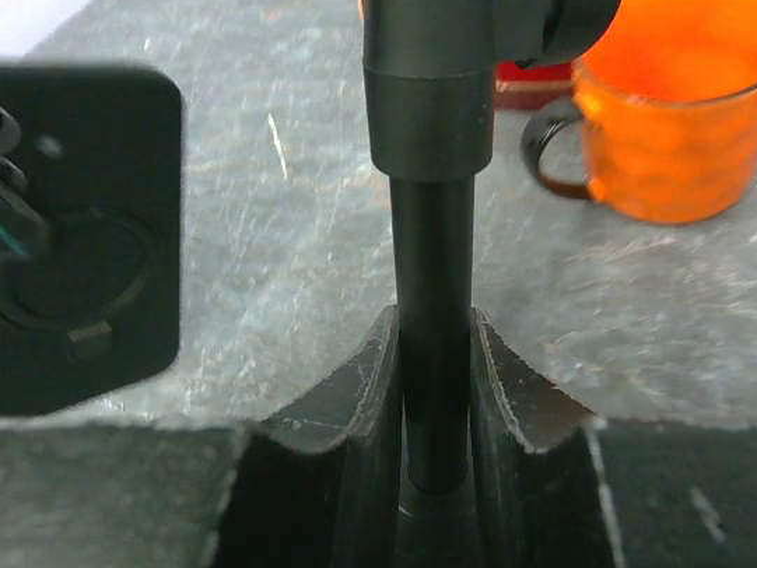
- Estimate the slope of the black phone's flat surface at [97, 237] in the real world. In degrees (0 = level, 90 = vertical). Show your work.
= Normal (right, down, forward): (0.63, 0.51, -0.59)
Up: (-0.33, -0.49, -0.81)
Result: 89°
